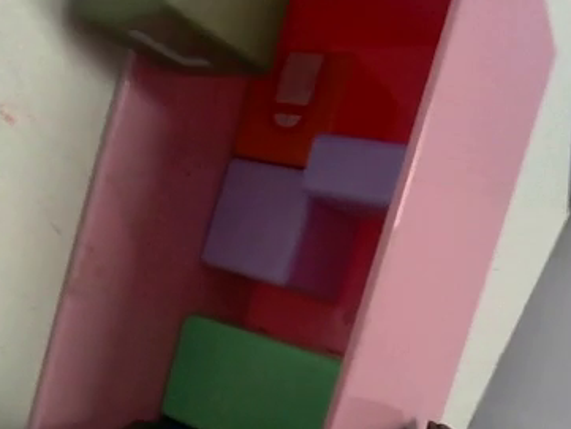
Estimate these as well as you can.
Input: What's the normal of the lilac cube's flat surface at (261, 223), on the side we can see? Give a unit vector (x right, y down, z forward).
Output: (-0.47, -0.24, -0.85)
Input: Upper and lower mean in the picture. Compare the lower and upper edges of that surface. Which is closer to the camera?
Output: Lower.
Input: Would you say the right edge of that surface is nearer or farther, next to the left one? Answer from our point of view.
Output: Nearer.
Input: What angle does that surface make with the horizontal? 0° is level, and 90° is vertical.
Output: 86°.
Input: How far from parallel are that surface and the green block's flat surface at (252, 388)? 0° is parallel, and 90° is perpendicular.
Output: 3°.
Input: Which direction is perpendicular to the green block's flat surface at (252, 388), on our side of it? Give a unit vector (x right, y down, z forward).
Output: (-0.45, -0.20, -0.87)
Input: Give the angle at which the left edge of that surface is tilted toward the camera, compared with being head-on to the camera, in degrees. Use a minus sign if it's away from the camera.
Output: -30
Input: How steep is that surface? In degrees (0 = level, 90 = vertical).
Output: 84°.
